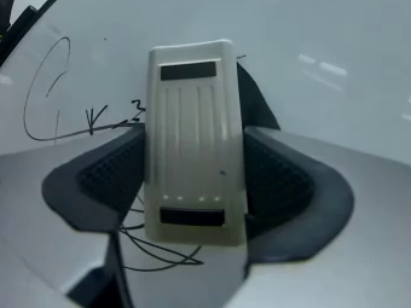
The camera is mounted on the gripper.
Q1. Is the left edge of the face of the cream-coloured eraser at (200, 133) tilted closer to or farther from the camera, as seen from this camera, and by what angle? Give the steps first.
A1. Normal (right, down, forward): x=-0.11, y=0.11, z=-0.99
Result: farther by 8°

